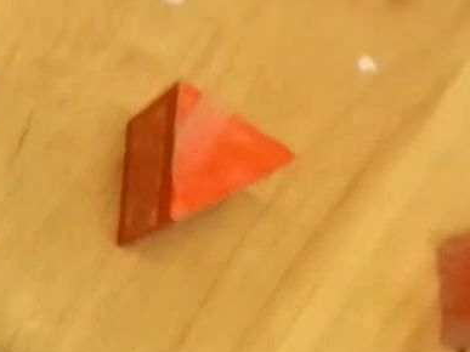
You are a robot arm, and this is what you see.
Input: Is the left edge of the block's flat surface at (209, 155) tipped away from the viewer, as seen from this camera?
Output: no
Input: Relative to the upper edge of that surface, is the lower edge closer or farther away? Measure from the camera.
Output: closer
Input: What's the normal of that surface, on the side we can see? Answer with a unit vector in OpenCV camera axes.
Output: (0.43, -0.23, -0.87)
